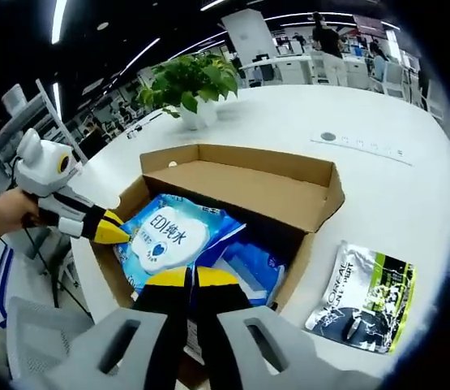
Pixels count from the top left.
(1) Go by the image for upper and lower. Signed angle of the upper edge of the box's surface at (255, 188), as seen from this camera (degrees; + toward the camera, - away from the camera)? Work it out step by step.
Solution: Normal (right, down, forward): (0.01, -0.92, -0.38)
Result: -70
